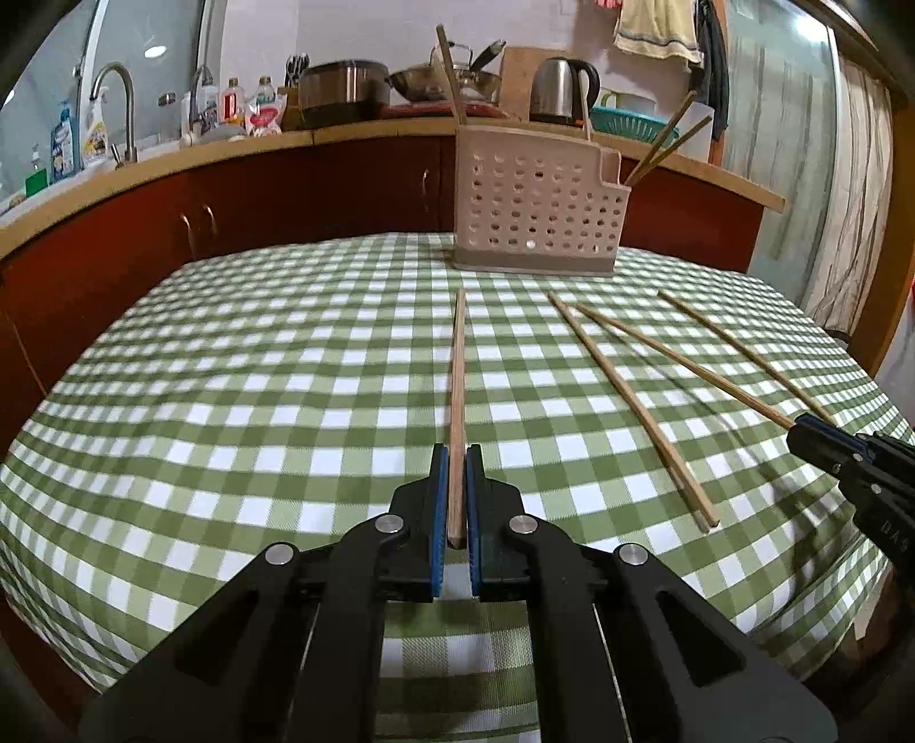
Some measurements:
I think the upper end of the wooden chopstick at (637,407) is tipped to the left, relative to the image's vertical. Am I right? Yep
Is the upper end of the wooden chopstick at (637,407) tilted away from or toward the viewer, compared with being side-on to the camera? Away
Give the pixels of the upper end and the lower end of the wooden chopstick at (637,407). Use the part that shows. (547,294) and (714,527)
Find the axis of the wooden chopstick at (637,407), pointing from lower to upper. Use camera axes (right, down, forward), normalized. (-0.14, -0.59, 0.80)
